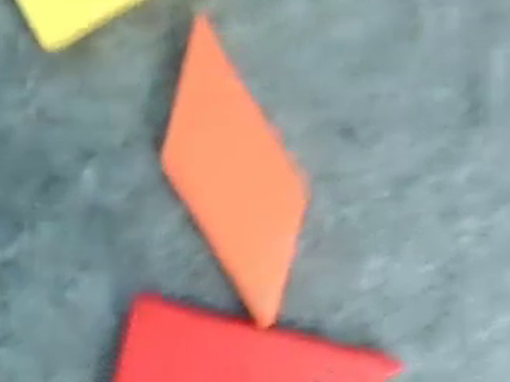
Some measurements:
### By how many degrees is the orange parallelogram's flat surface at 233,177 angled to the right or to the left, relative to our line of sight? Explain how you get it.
Normal (right, down, forward): x=0.11, y=0.04, z=-0.99
Result: 5 degrees to the right.

